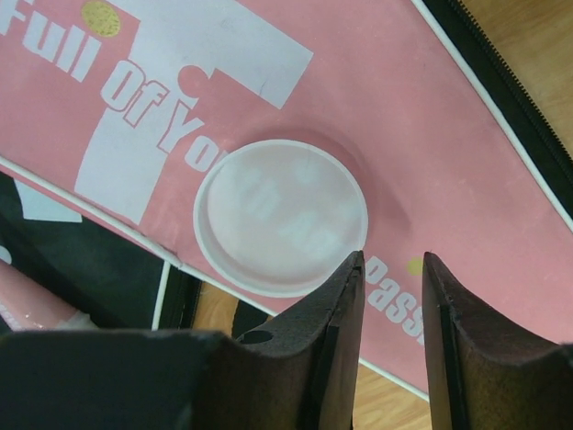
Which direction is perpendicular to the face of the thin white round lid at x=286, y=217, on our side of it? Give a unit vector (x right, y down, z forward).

x=-0.22, y=0.37, z=-0.90

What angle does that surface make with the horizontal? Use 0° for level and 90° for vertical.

1°.

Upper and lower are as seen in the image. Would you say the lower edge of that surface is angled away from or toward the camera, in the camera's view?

Away from the camera.

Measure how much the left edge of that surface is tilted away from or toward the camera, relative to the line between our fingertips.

Toward the camera by 1°.

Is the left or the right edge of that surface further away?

The left edge.

